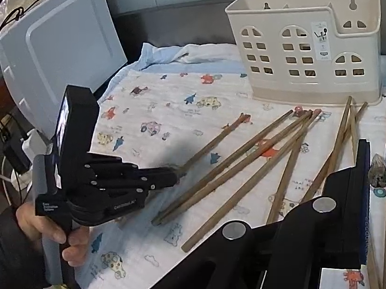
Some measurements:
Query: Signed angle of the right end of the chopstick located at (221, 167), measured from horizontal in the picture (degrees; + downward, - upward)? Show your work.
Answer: Ends: right (292, 110); left (152, 224)
Result: -39
